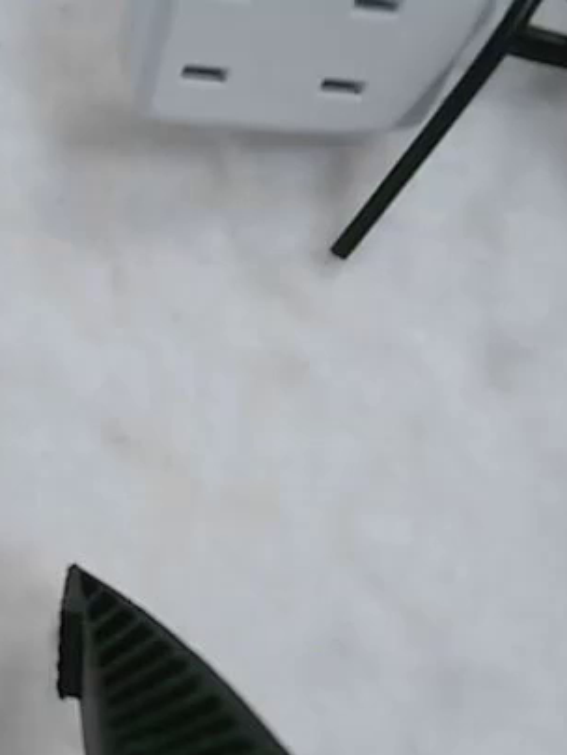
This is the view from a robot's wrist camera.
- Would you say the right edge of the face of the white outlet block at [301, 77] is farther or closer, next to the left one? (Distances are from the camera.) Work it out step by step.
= Normal (right, down, forward): [0.19, 0.83, -0.52]
Result: farther
